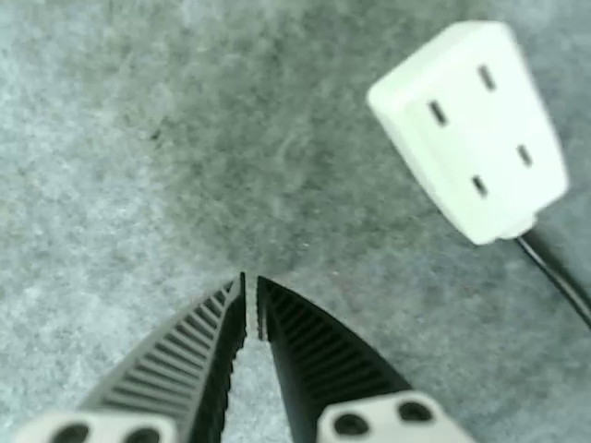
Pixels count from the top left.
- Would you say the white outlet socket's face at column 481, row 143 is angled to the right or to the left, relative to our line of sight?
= to the right
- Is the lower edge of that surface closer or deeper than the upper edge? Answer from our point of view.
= deeper
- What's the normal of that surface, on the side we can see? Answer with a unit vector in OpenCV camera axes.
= x=0.10, y=0.43, z=-0.90
